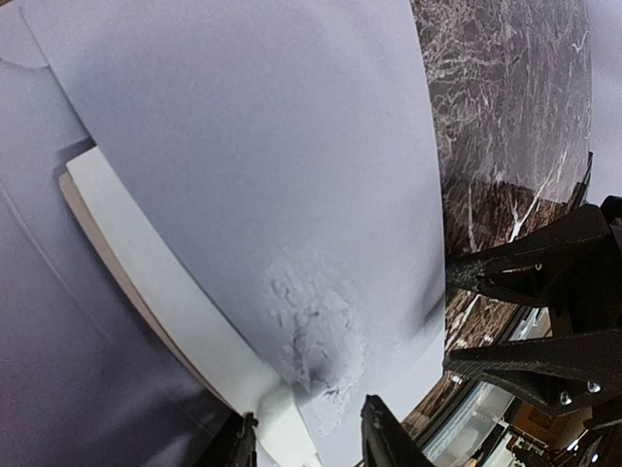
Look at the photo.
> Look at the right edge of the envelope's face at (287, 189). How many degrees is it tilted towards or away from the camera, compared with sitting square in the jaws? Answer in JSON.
{"direction": "away", "degrees": 37}
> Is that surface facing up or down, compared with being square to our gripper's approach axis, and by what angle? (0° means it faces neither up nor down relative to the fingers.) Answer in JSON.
{"direction": "up", "degrees": 4}
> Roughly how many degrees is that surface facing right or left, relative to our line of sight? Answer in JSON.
{"direction": "right", "degrees": 35}
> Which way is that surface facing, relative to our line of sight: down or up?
Down.
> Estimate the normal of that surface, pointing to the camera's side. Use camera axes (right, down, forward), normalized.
x=0.62, y=0.26, z=-0.74
